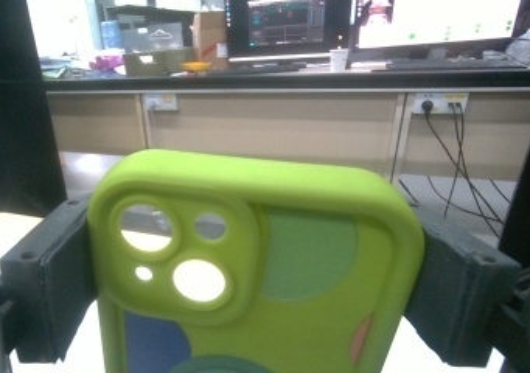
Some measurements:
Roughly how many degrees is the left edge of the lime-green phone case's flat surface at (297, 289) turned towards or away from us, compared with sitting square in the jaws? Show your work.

Normal (right, down, forward): (0.05, 0.30, -0.95)
Line between the fingertips: (0.98, 0.01, 0.18)
Result: 7° away

